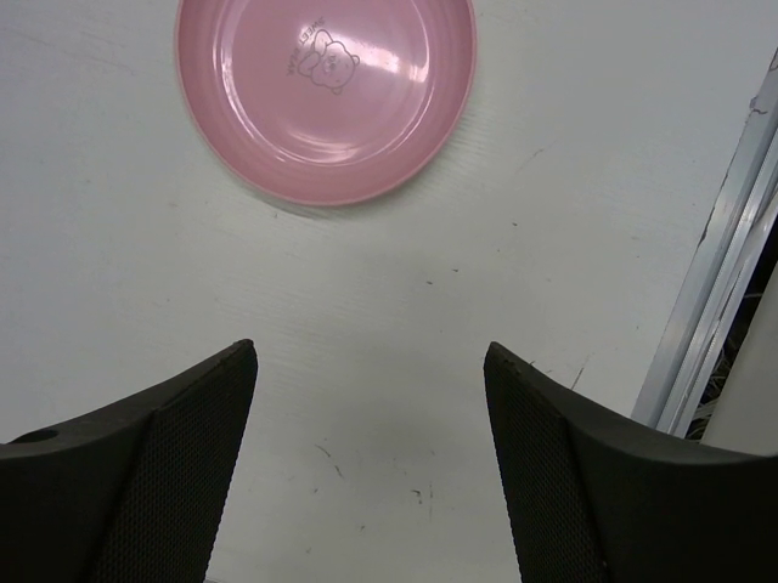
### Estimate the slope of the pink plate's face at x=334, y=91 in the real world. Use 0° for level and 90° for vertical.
0°

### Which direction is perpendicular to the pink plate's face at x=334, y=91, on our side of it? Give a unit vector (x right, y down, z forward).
(0.01, 0.14, -0.99)

